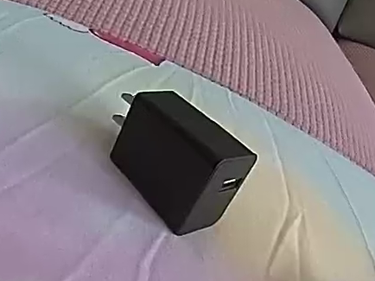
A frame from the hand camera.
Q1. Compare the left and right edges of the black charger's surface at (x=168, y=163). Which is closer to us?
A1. the right edge

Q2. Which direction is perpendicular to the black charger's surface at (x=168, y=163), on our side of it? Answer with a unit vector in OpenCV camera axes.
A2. x=-0.62, y=0.04, z=-0.78

